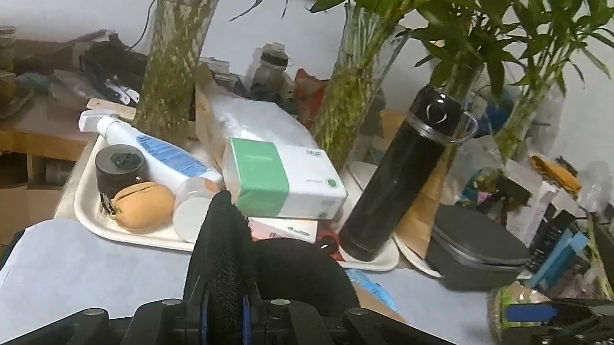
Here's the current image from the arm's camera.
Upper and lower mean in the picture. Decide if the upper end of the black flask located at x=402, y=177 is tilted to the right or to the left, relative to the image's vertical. To the right.
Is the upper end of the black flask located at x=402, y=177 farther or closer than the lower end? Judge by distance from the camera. Closer.
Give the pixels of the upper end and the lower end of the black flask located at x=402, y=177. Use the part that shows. x=447, y=95 and x=350, y=255
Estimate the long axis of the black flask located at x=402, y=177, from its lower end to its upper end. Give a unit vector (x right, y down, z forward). [0.40, -0.81, -0.42]
